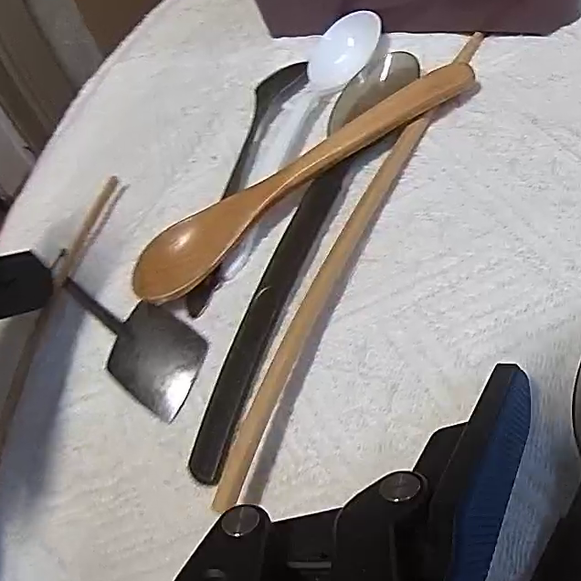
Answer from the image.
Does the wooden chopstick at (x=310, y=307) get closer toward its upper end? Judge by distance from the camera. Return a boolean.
false

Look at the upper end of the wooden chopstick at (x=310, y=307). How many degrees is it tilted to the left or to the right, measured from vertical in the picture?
28 degrees right

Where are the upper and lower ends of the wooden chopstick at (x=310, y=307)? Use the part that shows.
(x=428, y=113) and (x=219, y=513)

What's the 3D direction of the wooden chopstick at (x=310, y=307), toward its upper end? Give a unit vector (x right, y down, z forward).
[0.49, -0.81, 0.32]

